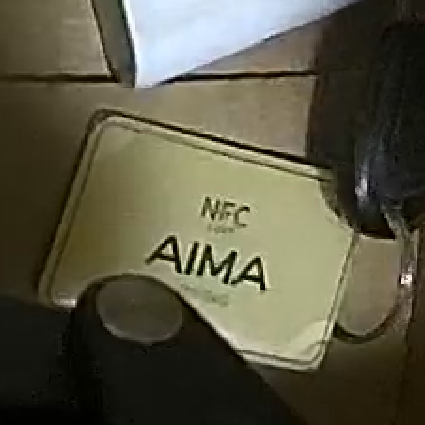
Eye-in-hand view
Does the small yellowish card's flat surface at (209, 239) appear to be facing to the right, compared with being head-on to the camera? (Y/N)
Y

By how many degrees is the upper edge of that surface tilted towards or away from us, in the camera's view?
Towards us by 6°.

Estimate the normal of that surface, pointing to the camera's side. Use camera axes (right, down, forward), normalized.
x=0.38, y=0.07, z=-0.92

